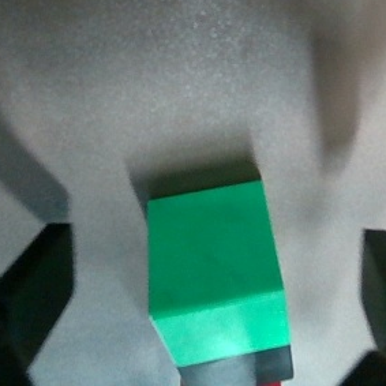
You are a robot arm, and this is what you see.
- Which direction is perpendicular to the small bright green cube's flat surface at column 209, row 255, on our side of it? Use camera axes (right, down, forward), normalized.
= x=-0.13, y=-0.56, z=-0.82
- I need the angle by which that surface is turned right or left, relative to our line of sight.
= 7° left.
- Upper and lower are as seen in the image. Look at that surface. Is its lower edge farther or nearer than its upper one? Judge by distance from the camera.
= Nearer.
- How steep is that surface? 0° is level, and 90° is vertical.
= 89°.
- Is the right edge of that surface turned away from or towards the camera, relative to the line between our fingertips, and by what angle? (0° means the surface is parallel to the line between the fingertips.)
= 2° towards.
